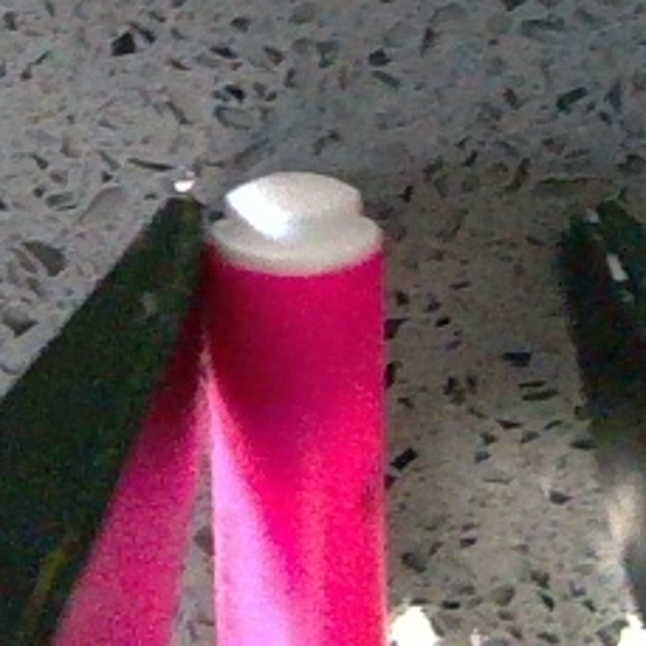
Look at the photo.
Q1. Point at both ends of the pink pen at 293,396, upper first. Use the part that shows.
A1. 297,176 and 288,645

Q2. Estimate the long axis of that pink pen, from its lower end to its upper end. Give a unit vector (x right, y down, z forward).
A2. (0.03, -0.91, -0.41)

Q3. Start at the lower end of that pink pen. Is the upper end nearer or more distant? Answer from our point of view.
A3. Nearer.

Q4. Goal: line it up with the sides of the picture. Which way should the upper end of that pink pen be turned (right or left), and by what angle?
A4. Turn it 1 degree left.

